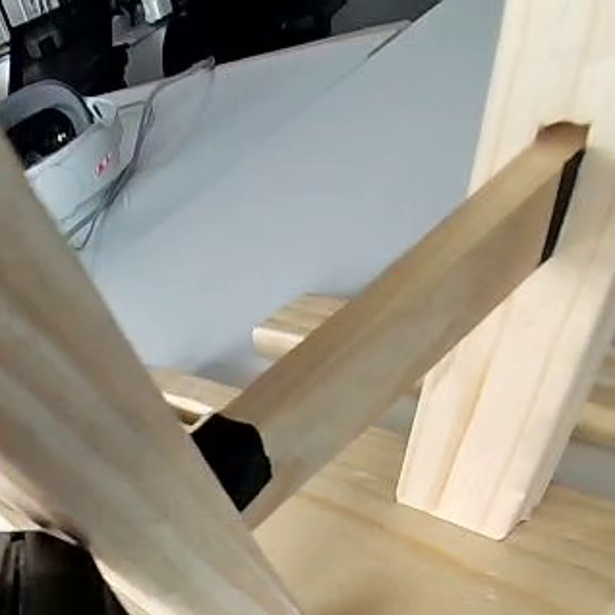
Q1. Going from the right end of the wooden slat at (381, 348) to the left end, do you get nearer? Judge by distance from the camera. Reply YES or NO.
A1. YES

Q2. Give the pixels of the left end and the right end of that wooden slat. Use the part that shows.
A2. (224, 500) and (592, 135)

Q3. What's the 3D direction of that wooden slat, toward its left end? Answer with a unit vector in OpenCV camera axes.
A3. x=-0.57, y=0.57, z=-0.59

